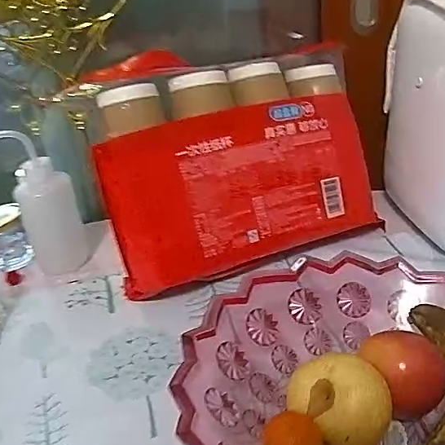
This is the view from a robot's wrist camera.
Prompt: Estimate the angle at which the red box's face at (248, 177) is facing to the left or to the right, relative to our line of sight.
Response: To the right by 28 degrees

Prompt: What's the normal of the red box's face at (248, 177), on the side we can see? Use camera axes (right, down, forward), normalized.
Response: (0.42, 0.07, -0.90)

